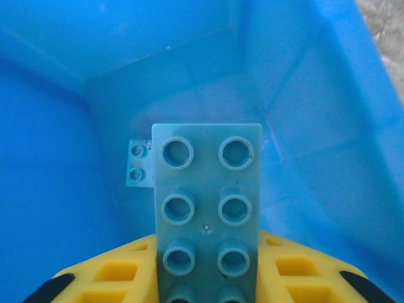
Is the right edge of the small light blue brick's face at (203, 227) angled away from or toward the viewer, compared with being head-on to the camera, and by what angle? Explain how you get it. Normal (right, down, forward): [-0.05, 0.13, -0.99]
Result: 3° toward
